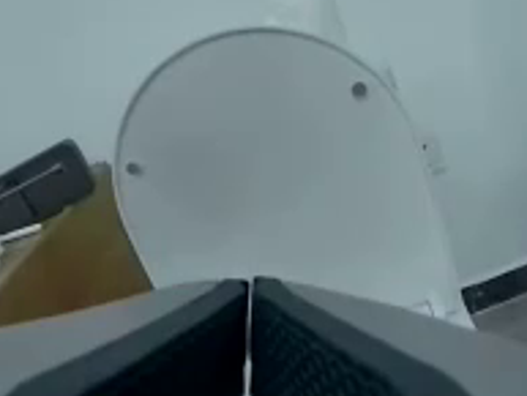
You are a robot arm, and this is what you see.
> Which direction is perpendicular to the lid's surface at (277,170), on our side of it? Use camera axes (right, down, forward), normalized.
x=-0.14, y=0.45, z=-0.88
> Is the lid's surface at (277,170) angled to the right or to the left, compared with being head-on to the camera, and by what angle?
7 deg to the left
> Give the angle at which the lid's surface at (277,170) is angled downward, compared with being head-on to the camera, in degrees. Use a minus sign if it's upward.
23
